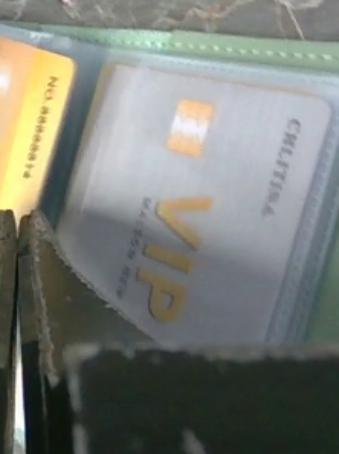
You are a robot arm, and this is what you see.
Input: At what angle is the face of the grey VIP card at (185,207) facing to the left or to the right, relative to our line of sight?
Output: 31 deg left
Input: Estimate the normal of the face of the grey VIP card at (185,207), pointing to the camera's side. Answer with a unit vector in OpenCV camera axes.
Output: x=-0.53, y=-0.09, z=-0.84
